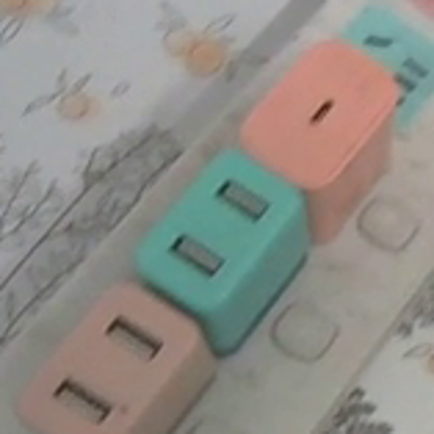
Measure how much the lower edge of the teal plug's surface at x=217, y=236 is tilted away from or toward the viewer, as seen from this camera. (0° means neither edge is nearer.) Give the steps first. Normal (right, down, forward): [-0.08, -0.36, -0.93]
Result: toward by 21 degrees
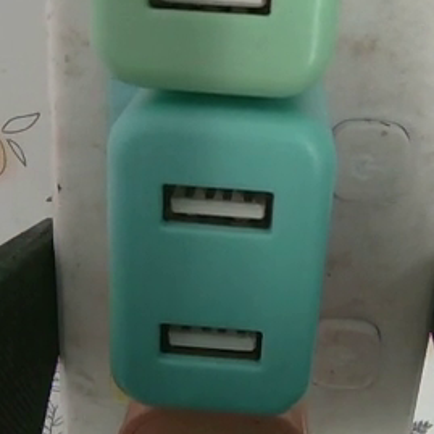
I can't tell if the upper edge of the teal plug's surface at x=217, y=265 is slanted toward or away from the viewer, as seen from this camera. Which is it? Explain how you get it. Normal (right, down, forward): [-0.10, 0.36, -0.93]
Result: toward
